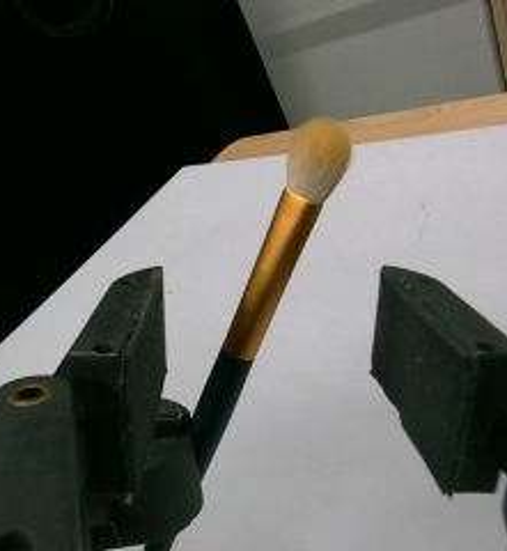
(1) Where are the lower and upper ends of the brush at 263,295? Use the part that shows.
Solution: 188,470 and 337,122
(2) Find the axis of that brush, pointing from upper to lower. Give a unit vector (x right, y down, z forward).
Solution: x=-0.36, y=0.87, z=0.35
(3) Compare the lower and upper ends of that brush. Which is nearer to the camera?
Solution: Upper.
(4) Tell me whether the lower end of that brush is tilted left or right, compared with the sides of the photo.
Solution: Left.
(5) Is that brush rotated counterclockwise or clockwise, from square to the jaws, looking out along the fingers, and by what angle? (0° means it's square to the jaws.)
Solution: 19 degrees clockwise.
